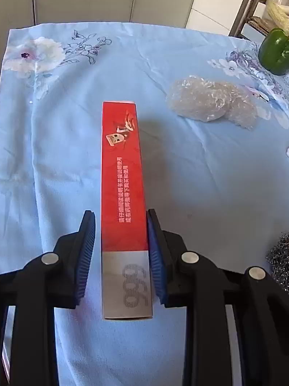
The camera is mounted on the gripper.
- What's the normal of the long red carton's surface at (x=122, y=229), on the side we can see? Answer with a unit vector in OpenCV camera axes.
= [0.19, -0.45, -0.87]
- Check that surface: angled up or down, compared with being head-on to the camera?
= up
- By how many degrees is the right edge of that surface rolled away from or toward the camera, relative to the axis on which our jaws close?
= 5 deg away
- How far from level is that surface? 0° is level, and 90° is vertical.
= 4 deg
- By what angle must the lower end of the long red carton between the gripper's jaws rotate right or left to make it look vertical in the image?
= turn it 3 deg left
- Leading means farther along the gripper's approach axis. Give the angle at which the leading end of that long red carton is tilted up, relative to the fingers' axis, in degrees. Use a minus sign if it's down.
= 40
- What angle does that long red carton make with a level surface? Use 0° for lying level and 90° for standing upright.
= 3 deg
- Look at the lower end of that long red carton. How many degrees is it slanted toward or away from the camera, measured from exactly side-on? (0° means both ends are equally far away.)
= 29 deg toward
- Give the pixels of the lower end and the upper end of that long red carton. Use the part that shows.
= (x=129, y=319) and (x=118, y=101)
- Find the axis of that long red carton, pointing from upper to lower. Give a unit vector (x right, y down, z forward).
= [0.09, 0.89, -0.44]
